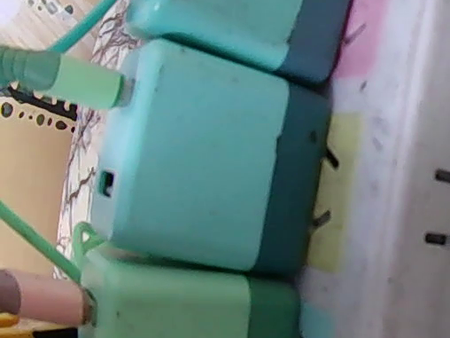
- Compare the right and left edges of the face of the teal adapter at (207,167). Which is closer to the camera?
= Left.
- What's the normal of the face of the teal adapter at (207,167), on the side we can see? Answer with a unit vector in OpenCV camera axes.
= [0.35, 0.06, -0.93]
